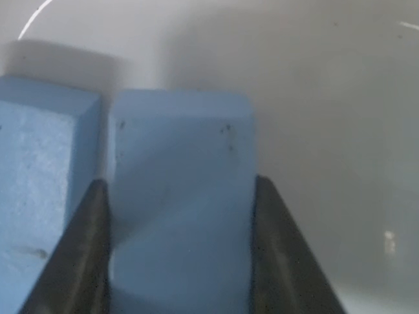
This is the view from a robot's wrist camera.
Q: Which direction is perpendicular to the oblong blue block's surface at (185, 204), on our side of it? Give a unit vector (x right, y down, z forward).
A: [0.01, 0.29, -0.96]
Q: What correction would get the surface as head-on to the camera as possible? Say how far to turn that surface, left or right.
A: turn it 3 degrees right
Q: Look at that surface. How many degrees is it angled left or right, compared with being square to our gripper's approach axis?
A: 4 degrees left
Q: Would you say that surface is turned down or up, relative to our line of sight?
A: down
